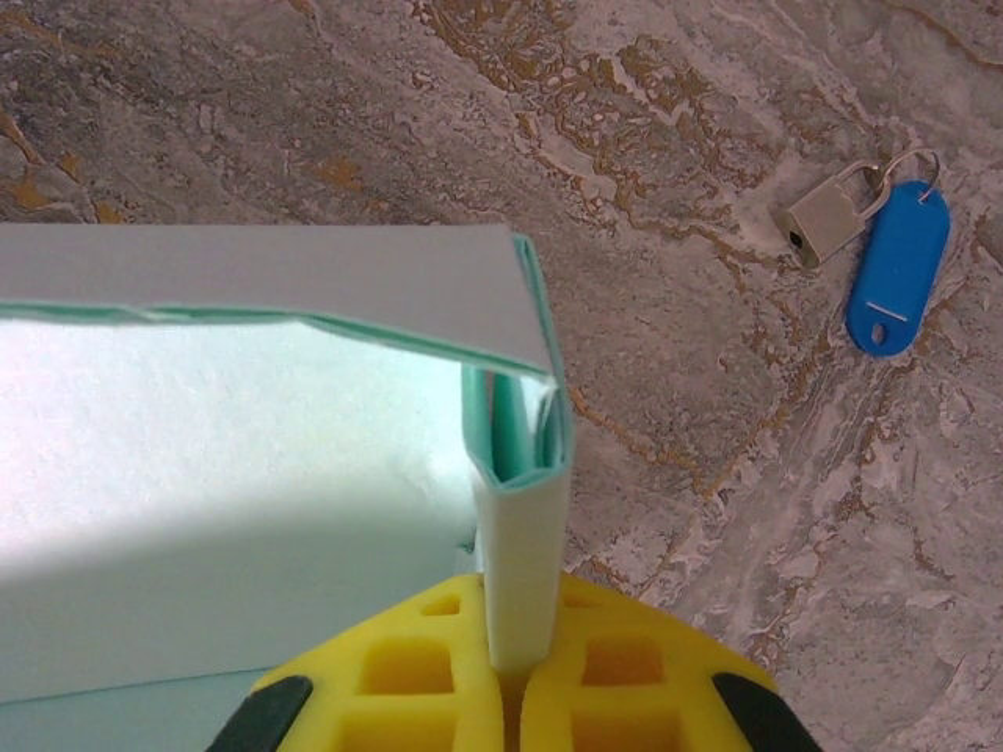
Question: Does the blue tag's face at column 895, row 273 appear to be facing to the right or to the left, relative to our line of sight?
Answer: To the right.

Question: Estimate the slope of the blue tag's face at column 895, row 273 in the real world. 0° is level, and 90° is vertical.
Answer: 3 deg.

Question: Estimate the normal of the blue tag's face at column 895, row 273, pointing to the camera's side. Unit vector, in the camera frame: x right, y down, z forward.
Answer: [0.17, 0.05, -0.98]

